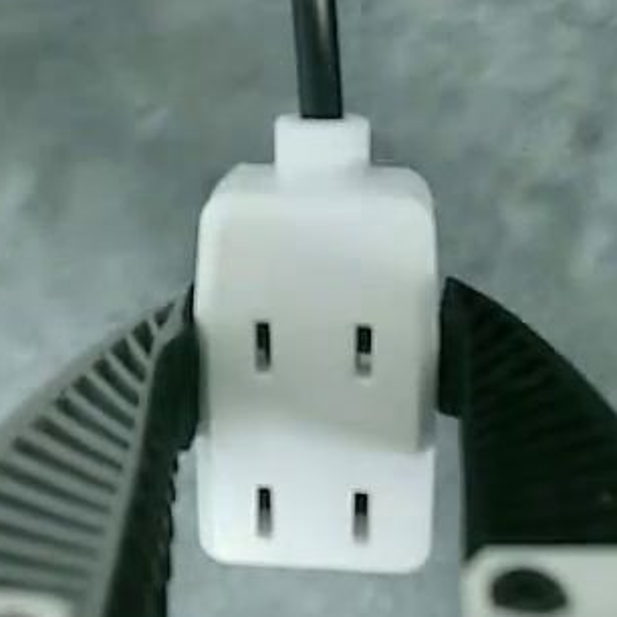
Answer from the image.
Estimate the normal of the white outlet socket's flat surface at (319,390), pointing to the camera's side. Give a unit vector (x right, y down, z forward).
x=-0.11, y=0.34, z=-0.94
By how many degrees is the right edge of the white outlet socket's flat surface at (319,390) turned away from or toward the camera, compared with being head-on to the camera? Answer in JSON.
{"direction": "toward", "degrees": 6}
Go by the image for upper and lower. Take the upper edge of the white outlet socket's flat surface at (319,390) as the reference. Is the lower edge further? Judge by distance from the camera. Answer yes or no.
yes
